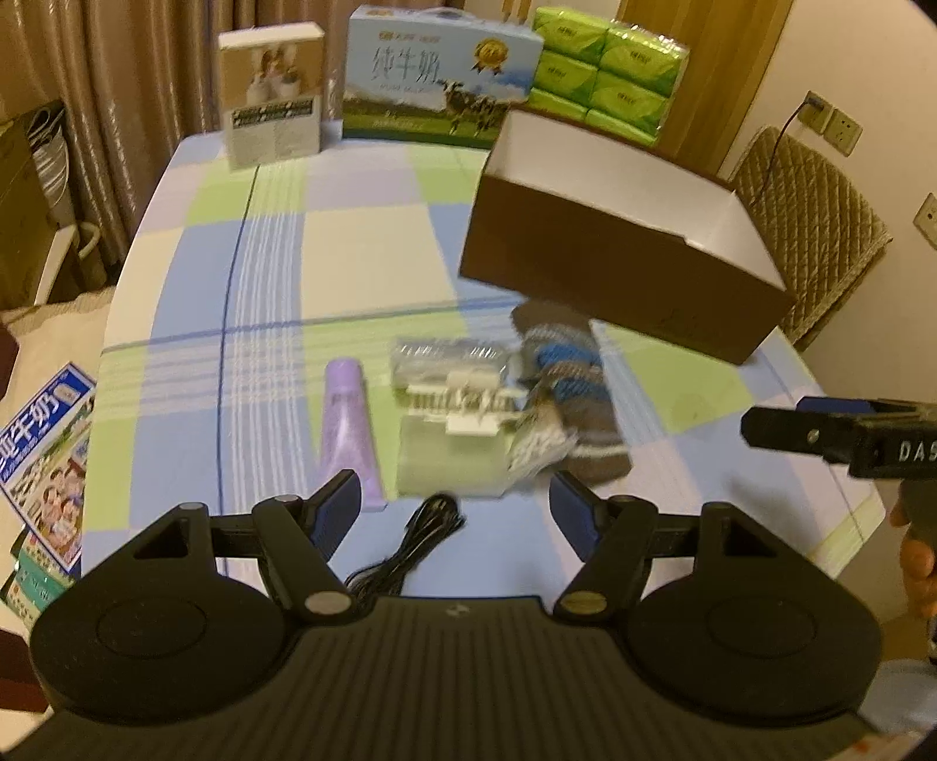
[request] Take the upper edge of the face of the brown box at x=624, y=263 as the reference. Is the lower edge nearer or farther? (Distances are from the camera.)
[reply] farther
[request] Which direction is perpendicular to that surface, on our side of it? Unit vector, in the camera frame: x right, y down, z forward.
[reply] x=-0.20, y=0.78, z=-0.59
